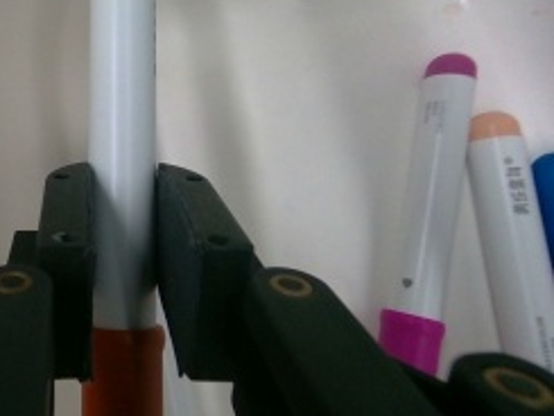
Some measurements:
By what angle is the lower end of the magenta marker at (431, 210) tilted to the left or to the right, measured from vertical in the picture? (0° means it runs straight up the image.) 9 degrees left
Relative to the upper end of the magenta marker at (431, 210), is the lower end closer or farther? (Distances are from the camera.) closer
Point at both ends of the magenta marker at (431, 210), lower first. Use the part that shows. (408, 366) and (455, 53)
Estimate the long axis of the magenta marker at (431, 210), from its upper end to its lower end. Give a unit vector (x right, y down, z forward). [-0.18, 0.98, -0.12]
